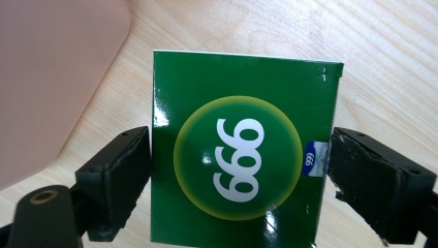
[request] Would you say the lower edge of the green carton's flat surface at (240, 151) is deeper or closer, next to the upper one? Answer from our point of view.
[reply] Deeper.
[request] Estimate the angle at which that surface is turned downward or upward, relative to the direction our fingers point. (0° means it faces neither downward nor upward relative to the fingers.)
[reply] 8° up.
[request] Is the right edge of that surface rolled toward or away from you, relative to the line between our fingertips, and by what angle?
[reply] 4° toward.
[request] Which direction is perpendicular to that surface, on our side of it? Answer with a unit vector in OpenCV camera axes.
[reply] [-0.06, 0.18, -0.98]
